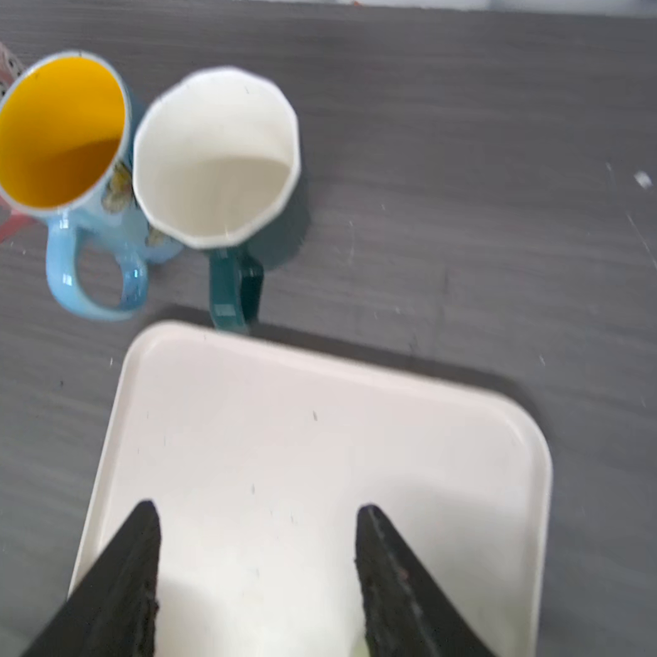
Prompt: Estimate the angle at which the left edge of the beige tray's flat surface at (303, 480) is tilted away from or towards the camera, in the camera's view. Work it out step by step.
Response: Normal (right, down, forward): [-0.06, -0.08, -0.99]
Result: Away from the camera by 7°

